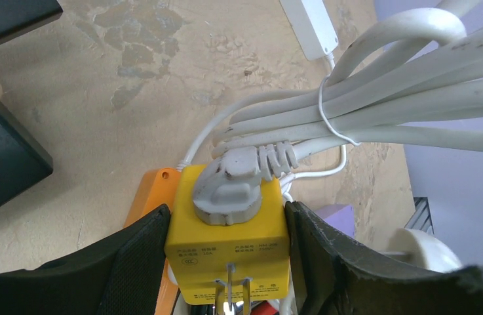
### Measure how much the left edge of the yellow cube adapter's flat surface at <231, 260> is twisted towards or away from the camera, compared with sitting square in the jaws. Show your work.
Normal (right, down, forward): (0.10, 0.49, -0.87)
Line between the fingertips: (1.00, 0.01, -0.01)
Result: Towards by 6°.

